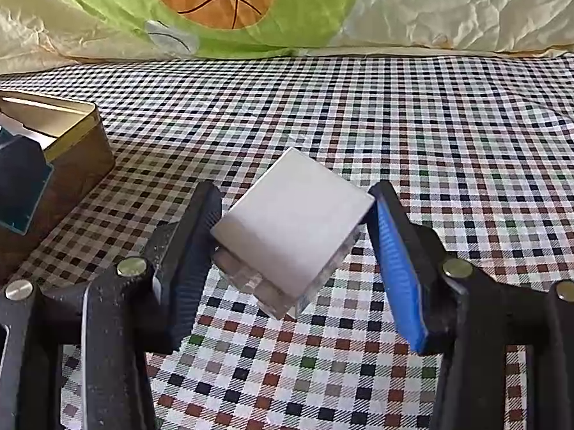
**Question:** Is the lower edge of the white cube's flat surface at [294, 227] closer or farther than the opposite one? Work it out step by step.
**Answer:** Normal (right, down, forward): x=-0.04, y=-0.38, z=-0.92
Result: closer

